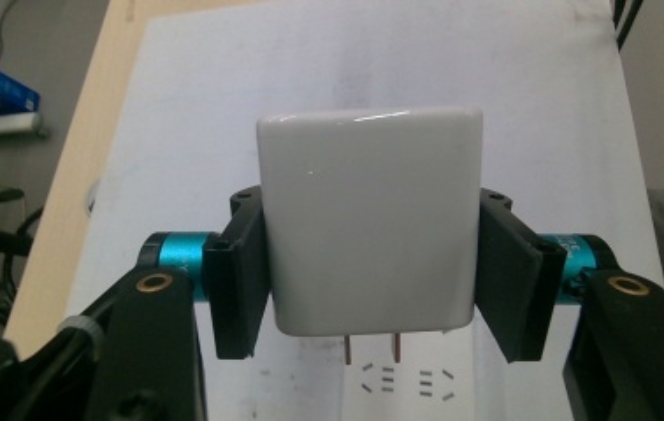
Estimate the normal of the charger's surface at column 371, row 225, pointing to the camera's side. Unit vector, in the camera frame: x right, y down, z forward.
[0.00, 0.29, -0.96]

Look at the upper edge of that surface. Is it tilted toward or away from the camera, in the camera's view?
toward

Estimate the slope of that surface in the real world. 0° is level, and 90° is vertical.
37 degrees

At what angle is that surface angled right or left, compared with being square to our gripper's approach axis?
0 degrees

